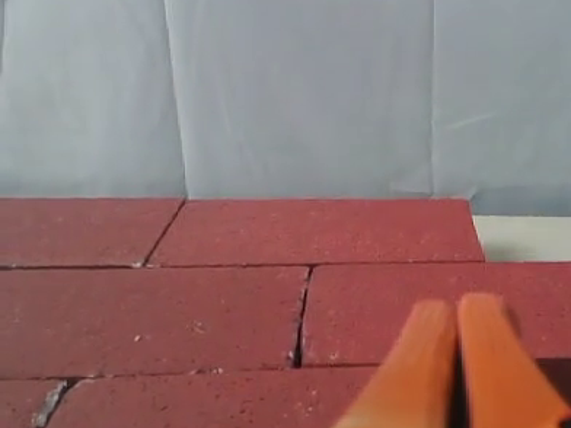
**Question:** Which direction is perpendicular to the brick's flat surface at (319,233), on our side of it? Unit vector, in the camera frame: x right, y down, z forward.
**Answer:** x=-0.04, y=-0.91, z=-0.41

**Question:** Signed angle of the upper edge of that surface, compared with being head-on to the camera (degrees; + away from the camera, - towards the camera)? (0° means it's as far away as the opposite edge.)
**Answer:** 64

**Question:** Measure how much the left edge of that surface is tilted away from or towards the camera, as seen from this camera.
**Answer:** away by 3 degrees

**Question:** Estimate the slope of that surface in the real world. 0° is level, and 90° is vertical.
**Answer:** 0 degrees

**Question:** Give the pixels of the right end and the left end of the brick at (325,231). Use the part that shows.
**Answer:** (482,231) and (153,232)

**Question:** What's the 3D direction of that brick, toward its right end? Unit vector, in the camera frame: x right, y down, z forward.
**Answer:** x=0.99, y=0.01, z=-0.12

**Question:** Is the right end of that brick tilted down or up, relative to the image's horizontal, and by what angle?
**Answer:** 0 degrees

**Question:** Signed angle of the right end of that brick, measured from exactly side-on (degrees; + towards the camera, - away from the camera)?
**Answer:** 4

